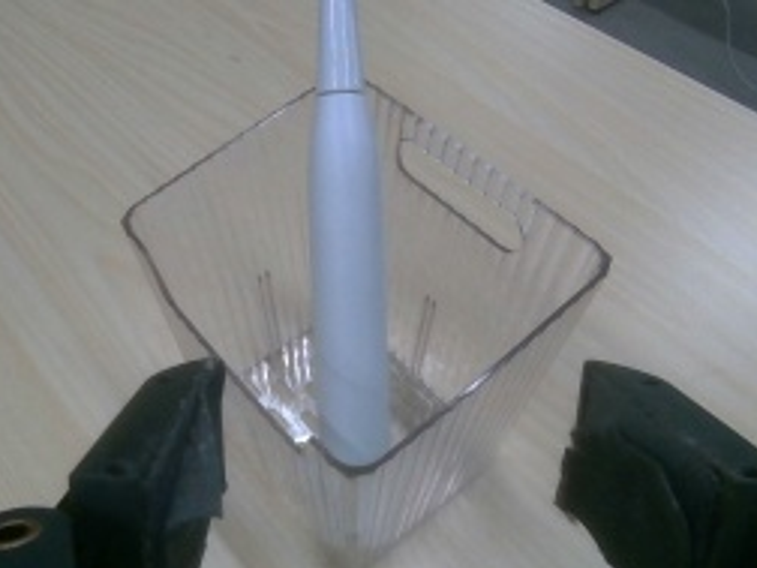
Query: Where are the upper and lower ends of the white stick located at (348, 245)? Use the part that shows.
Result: (336, 0) and (359, 464)
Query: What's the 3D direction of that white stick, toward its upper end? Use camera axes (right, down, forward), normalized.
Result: (-0.05, -1.00, -0.06)
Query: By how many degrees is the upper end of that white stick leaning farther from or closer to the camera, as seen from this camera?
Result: 0 deg
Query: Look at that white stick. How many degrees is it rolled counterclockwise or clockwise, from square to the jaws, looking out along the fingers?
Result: 3 deg counterclockwise
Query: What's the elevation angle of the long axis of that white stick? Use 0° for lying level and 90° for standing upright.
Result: 43 deg
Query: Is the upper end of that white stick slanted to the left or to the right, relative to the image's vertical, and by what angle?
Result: 3 deg to the left
